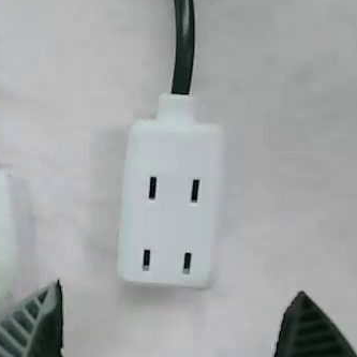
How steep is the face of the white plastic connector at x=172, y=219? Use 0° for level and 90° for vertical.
3°
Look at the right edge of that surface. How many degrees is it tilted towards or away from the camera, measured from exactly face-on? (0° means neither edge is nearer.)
1° away
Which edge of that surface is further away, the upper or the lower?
lower
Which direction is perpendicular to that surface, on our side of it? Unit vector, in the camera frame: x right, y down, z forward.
(0.03, 0.15, -0.99)
